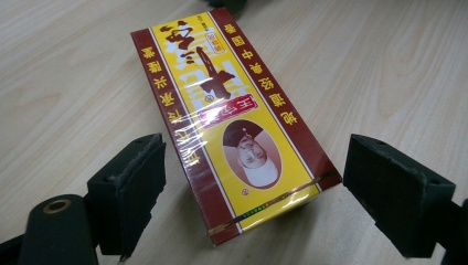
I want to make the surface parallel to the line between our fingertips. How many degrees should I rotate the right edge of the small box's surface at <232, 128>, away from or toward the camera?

Turn it toward the camera by 2°.

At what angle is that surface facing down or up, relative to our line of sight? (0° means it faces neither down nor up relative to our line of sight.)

Up by 26°.

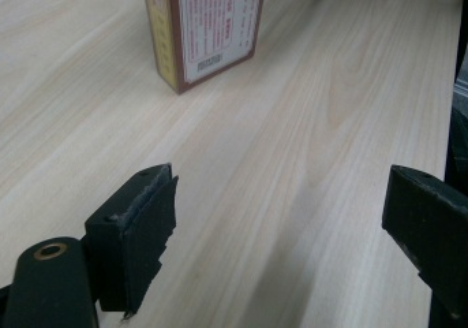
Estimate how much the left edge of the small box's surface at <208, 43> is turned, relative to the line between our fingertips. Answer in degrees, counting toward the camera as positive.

41

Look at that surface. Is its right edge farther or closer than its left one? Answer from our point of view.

Farther.

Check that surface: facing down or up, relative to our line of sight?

Down.

